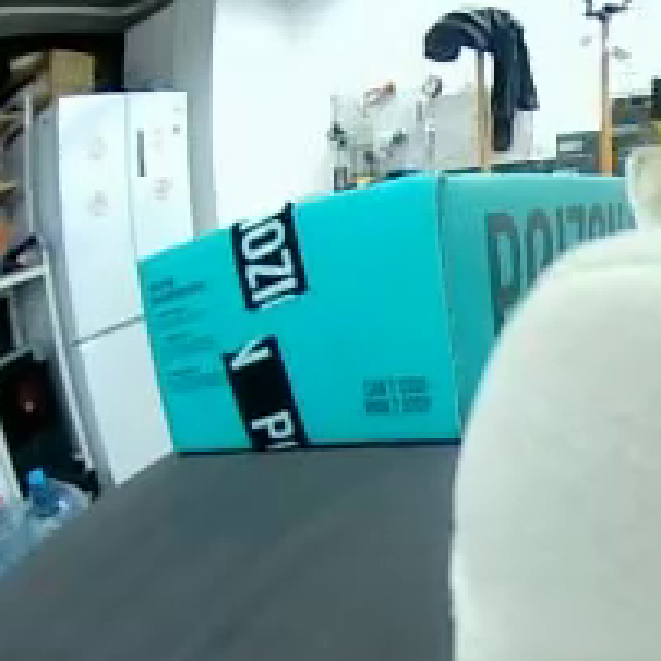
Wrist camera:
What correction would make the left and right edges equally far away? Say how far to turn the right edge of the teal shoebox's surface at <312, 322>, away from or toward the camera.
turn it 39° away from the camera
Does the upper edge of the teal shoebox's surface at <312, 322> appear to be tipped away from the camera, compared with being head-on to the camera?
no
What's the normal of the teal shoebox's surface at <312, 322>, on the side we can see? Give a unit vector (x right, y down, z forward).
[-0.59, 0.22, -0.77]
